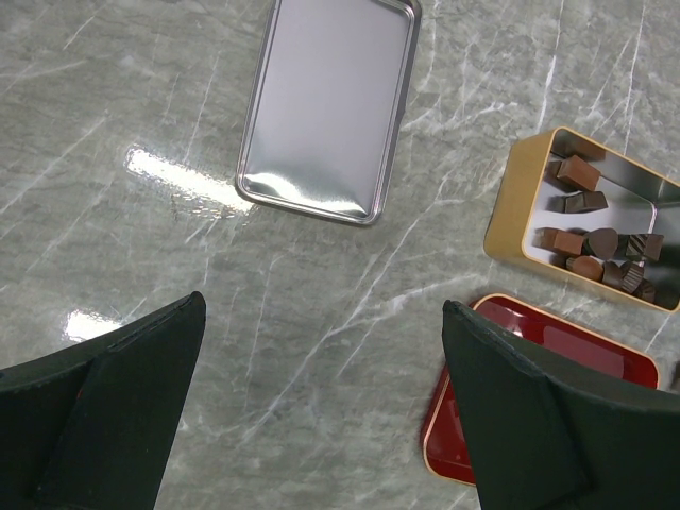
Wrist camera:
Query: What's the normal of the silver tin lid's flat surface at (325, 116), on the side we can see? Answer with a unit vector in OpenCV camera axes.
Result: x=0.28, y=0.03, z=-0.96
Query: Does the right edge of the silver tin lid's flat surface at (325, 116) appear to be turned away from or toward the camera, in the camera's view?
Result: Away
